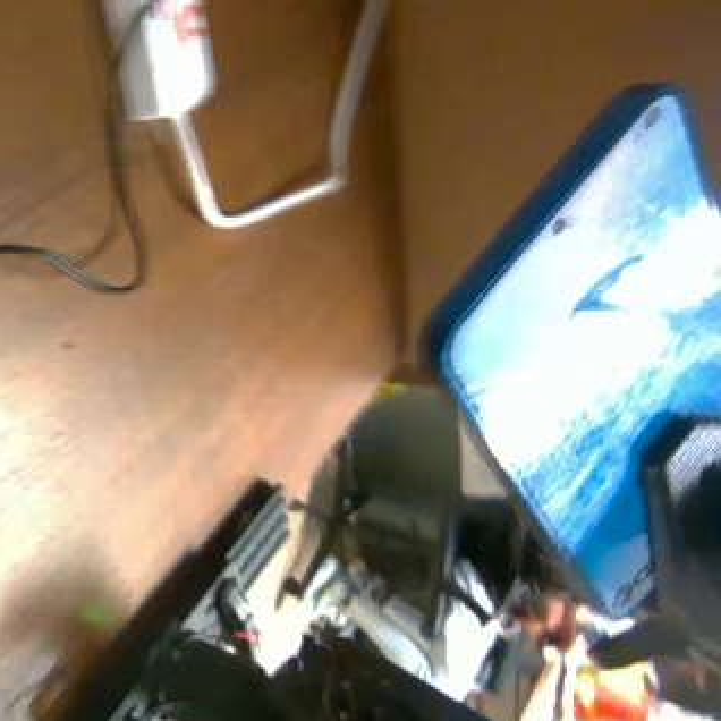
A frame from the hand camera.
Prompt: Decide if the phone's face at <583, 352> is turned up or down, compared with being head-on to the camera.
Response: Down

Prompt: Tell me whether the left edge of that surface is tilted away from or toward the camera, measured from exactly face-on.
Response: Toward

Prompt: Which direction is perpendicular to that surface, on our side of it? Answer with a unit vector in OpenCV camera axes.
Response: (0.66, 0.36, -0.66)

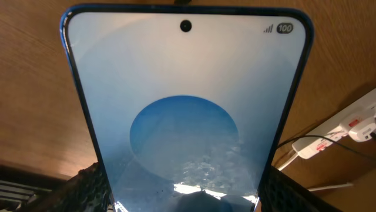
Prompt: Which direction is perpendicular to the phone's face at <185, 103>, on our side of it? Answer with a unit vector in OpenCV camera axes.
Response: (0.01, 0.47, -0.88)

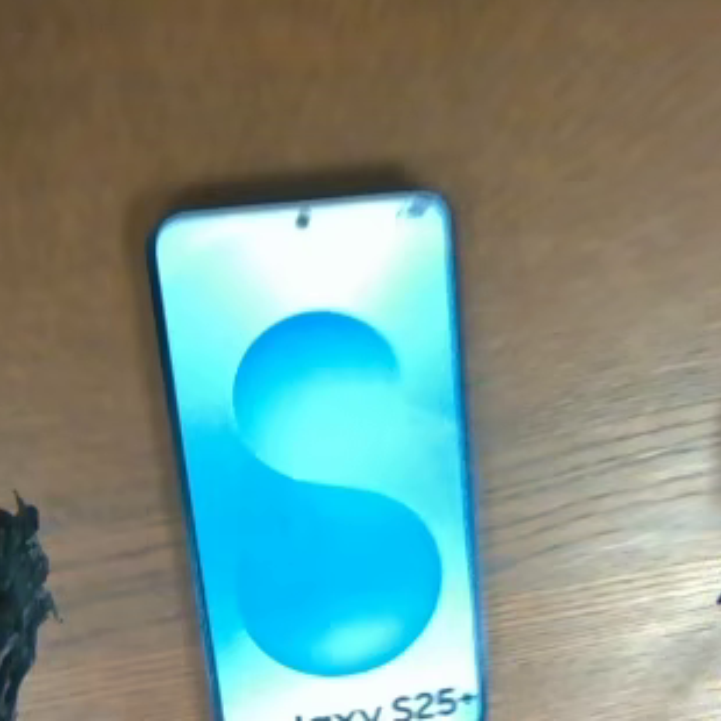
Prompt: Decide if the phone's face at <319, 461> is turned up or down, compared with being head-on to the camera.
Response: Down

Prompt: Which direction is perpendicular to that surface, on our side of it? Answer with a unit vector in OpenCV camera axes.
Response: (0.11, 0.25, -0.96)

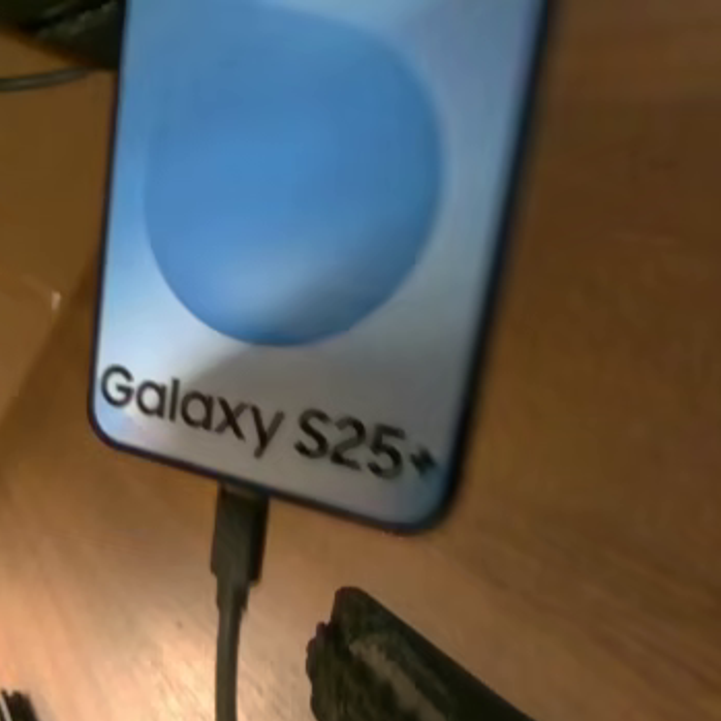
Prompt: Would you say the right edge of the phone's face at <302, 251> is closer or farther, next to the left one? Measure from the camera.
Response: Closer

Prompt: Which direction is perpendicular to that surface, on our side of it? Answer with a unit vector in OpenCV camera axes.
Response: (-0.22, 0.05, -0.97)

